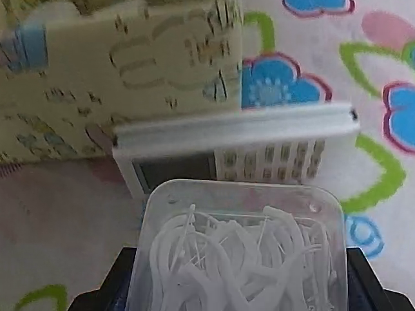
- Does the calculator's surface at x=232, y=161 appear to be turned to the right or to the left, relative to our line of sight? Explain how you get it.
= Normal (right, down, forward): x=0.08, y=0.81, z=-0.58
Result: right
